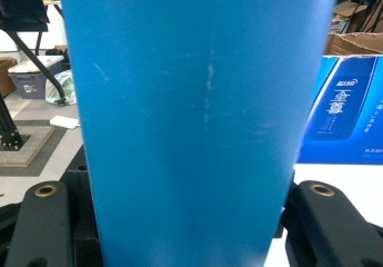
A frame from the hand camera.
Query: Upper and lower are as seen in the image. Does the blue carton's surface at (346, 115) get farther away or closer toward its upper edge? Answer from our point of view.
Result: closer
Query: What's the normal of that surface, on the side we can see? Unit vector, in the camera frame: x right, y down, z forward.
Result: [0.04, 0.57, -0.82]
